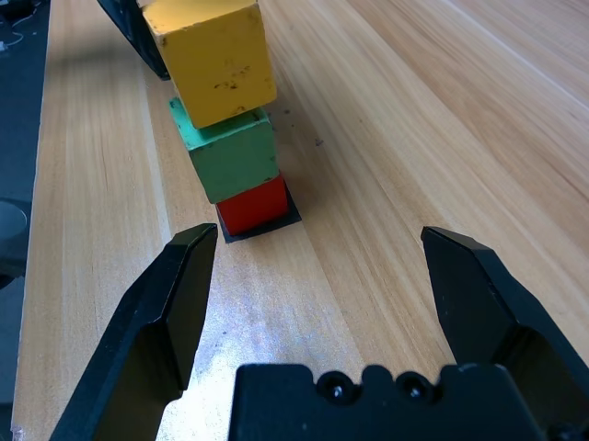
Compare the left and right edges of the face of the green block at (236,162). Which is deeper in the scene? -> Right.
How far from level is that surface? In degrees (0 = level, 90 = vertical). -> 90°.
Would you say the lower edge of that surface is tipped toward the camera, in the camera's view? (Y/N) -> N
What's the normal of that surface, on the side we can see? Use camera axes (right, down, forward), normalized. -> (0.45, 0.71, -0.54)
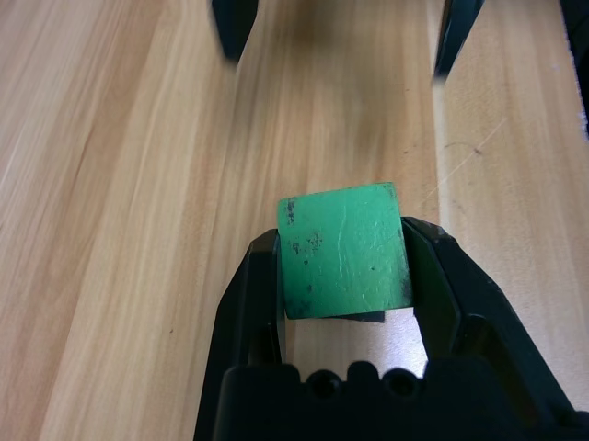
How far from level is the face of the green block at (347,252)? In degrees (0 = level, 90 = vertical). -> 7°.
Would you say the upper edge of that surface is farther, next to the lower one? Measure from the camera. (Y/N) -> Y
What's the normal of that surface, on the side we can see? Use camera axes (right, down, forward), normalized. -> (-0.19, -0.25, -0.95)
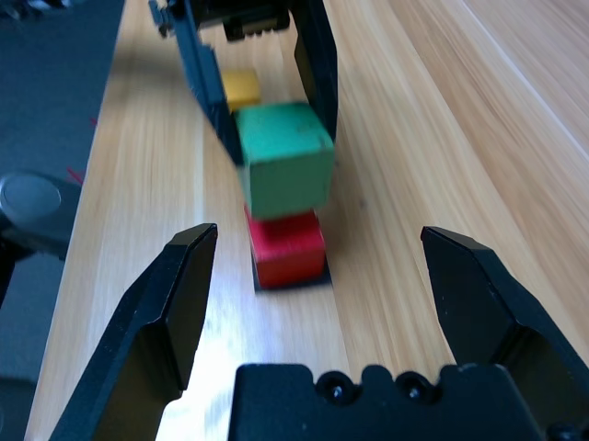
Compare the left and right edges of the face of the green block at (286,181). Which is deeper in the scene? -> Right.
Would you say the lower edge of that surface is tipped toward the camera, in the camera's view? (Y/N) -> N
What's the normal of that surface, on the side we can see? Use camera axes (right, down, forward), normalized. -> (0.32, 0.60, -0.73)
